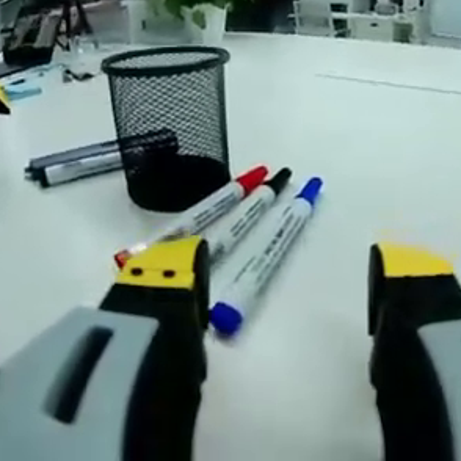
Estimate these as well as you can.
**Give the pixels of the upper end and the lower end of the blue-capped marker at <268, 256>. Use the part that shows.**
<318, 178> and <215, 331>

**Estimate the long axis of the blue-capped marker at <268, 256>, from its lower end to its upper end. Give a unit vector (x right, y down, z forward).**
[0.51, -0.59, 0.63]

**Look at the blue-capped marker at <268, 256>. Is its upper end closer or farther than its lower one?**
farther

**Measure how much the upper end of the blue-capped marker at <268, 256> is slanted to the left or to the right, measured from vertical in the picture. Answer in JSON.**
{"direction": "right", "degrees": 34}

